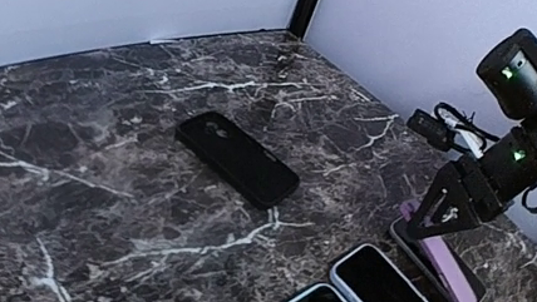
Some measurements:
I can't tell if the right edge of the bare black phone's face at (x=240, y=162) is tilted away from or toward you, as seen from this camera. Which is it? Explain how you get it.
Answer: Normal (right, down, forward): x=0.32, y=-0.74, z=-0.60
Result: Away.
